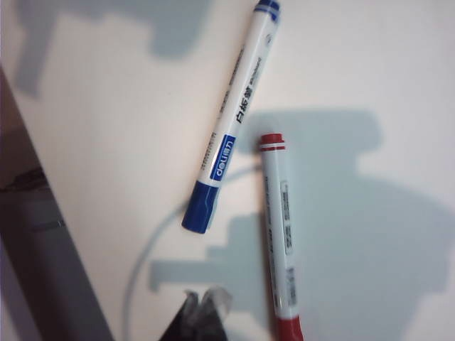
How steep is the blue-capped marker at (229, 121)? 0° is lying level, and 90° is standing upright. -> 1 deg
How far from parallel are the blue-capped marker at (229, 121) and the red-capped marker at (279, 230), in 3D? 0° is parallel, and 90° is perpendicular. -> 24 deg
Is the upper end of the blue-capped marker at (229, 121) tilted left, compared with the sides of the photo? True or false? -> False
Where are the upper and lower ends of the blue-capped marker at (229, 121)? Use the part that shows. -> (272, 0) and (191, 230)
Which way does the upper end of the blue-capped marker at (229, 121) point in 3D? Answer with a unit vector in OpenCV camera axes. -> (0.33, -0.93, -0.15)
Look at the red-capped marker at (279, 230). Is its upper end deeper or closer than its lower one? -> Closer
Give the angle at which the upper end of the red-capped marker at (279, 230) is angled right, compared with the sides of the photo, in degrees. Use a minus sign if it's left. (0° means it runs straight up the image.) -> -4
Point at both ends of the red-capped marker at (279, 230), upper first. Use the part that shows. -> (273, 133) and (287, 340)
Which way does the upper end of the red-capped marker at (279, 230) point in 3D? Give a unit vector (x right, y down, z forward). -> (-0.08, -0.99, -0.11)
